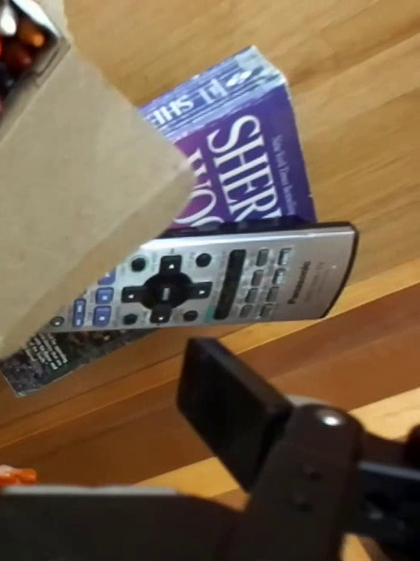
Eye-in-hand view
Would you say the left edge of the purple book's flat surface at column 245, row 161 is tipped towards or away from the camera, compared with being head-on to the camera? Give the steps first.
Normal (right, down, forward): x=0.39, y=0.67, z=-0.63
Result: Towards.
